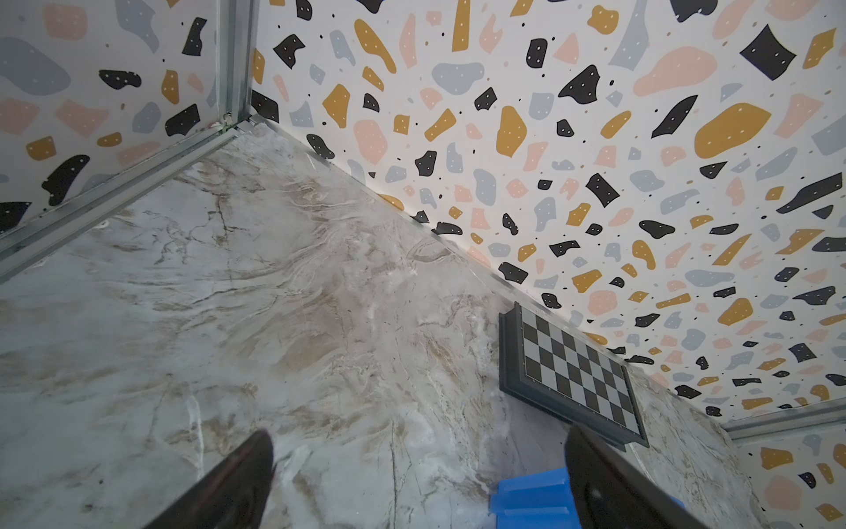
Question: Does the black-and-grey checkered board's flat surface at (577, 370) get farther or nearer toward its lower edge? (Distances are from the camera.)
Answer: nearer

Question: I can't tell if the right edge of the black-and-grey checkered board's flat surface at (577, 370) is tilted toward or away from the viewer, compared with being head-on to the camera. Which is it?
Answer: away

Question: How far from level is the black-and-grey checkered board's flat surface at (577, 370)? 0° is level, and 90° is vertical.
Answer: 0 deg

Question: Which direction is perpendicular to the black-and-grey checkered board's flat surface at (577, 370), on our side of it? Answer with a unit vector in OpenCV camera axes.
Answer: [0.49, -0.56, -0.67]

